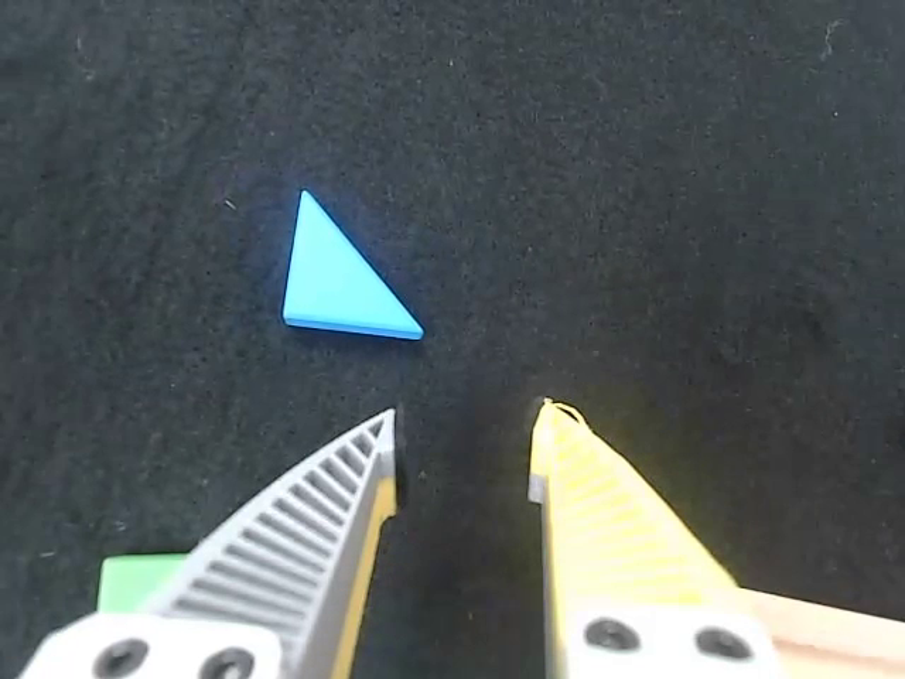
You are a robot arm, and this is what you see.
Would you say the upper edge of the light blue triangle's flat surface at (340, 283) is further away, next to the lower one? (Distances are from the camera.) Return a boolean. true
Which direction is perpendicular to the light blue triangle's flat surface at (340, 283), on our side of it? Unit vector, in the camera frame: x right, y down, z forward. (0.13, -0.20, -0.97)
